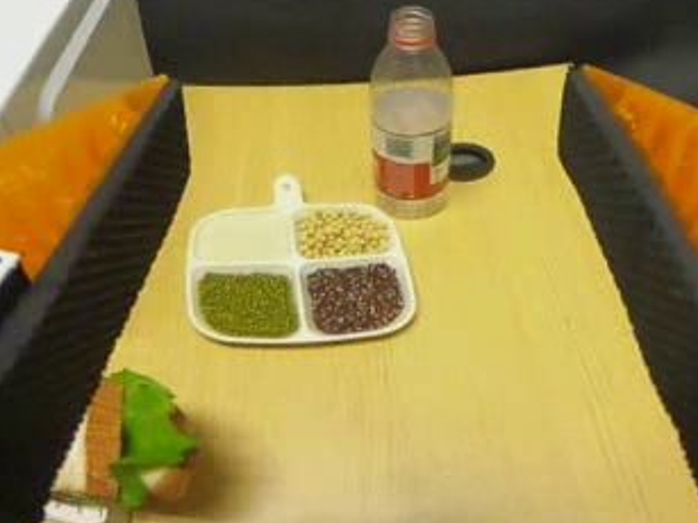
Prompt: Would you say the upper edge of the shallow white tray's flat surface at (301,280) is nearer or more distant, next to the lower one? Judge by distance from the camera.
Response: more distant

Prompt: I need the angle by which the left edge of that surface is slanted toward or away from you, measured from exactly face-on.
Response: away by 11 degrees

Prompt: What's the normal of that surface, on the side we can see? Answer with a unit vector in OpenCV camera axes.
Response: x=-0.12, y=-0.56, z=-0.82

